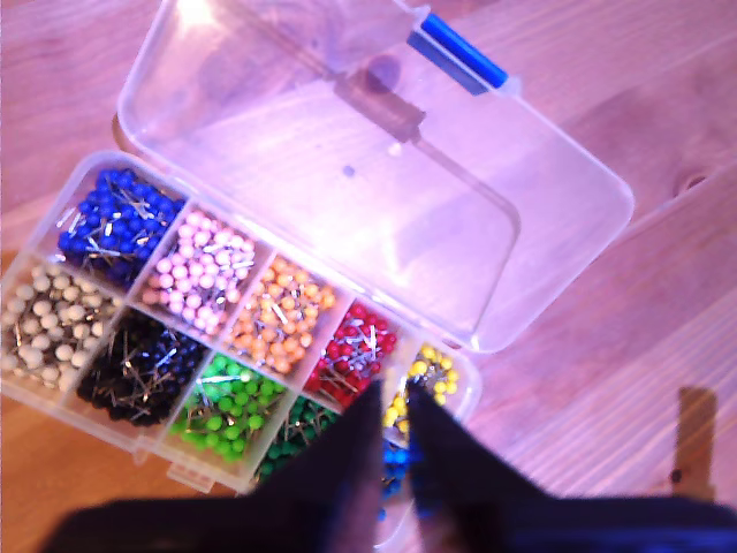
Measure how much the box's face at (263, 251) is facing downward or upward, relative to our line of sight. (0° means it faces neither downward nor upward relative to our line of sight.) up by 5°
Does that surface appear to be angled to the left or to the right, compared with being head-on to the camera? right
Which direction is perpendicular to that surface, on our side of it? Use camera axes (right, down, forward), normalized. (0.33, -0.05, -0.94)
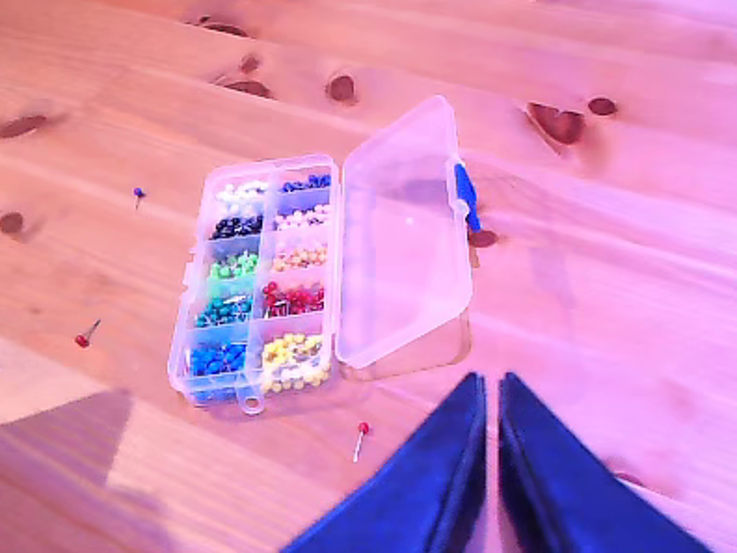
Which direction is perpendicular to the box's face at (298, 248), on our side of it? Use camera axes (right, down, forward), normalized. (-0.10, -0.66, -0.74)
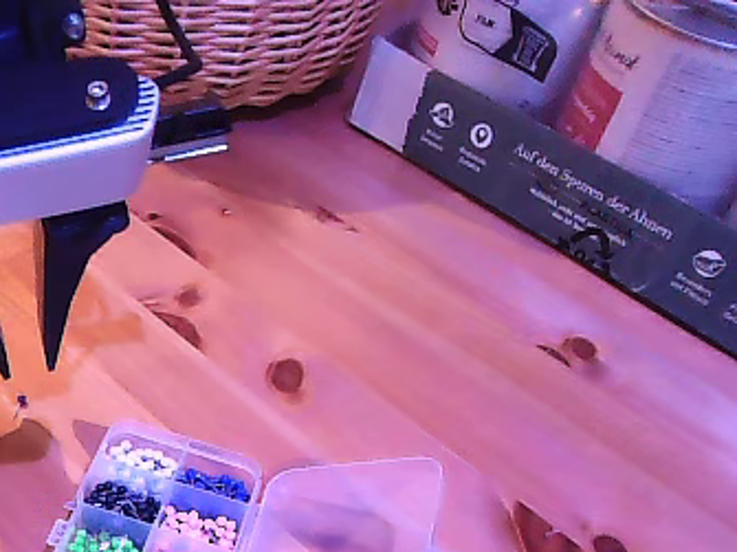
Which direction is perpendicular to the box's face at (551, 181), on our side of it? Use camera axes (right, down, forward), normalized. (-0.61, 0.28, -0.74)
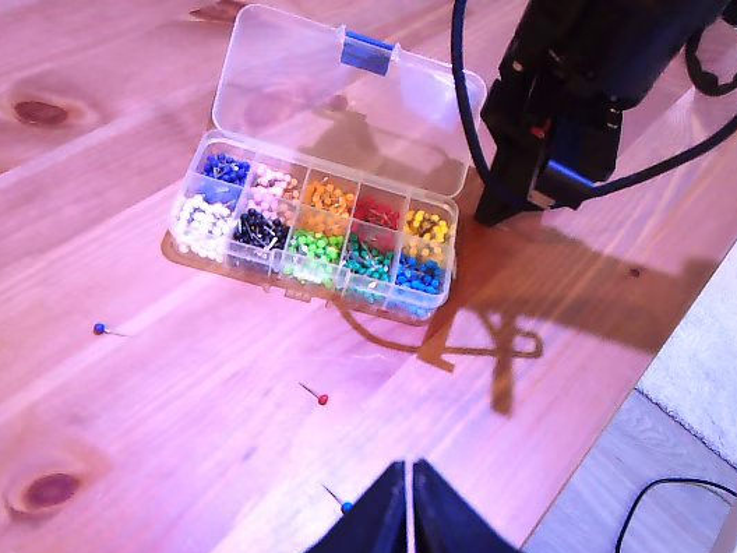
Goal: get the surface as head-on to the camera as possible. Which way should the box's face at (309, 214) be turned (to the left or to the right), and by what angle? turn it left by 12°
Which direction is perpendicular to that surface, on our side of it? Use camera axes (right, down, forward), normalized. (0.21, -0.64, -0.74)
